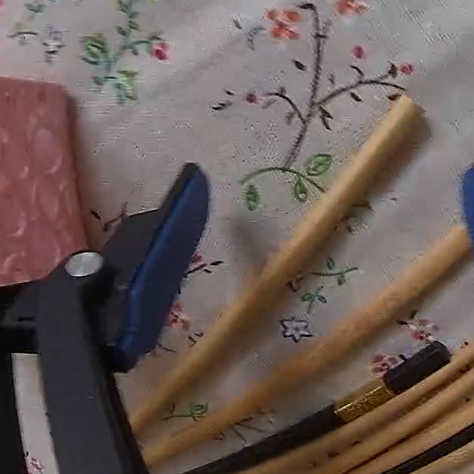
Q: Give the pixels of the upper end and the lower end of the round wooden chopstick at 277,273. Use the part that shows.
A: 415,103 and 131,429
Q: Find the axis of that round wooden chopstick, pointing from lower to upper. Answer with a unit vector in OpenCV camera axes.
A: (0.58, -0.72, -0.37)
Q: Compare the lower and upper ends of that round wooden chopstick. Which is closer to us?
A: The upper end.
